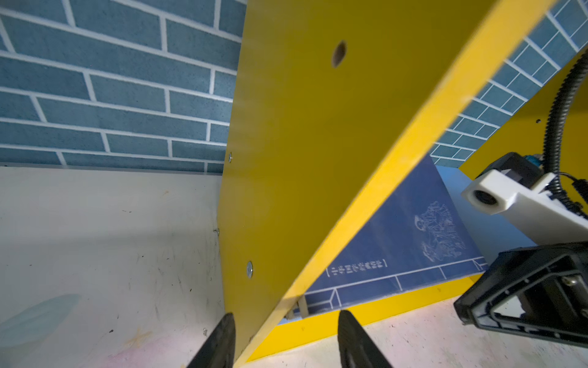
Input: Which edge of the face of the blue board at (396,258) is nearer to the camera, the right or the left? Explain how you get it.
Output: Normal (right, down, forward): (0.37, -0.57, -0.73)
Result: Left
